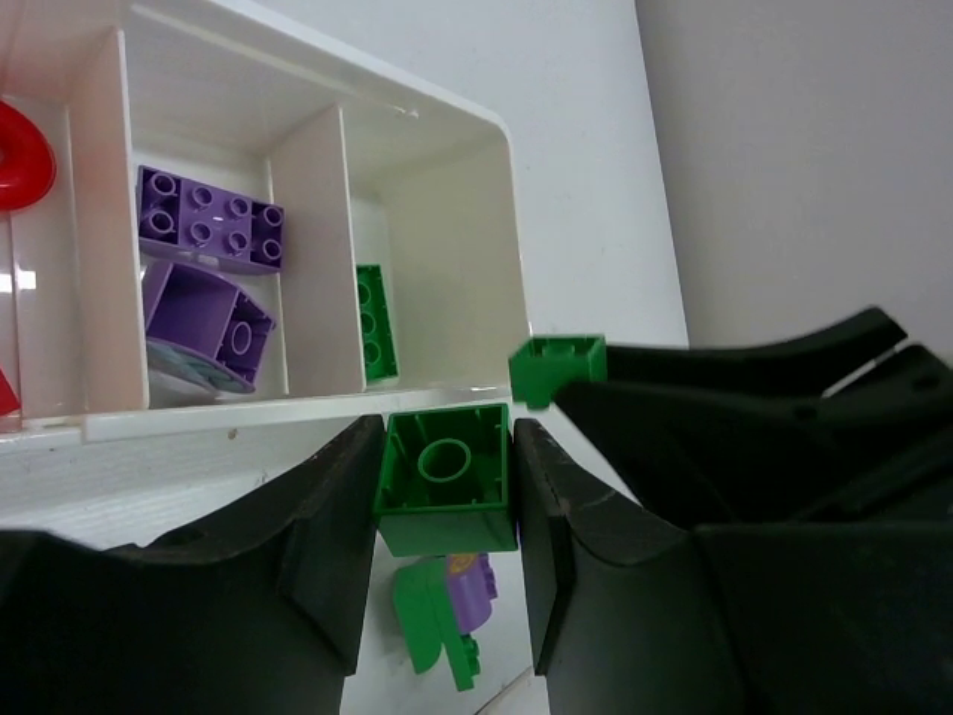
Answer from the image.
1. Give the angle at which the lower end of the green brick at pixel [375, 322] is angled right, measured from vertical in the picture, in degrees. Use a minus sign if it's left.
7
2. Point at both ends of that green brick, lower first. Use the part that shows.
[382, 379] and [367, 264]
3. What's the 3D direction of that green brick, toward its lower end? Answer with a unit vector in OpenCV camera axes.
[0.13, 0.99, -0.01]
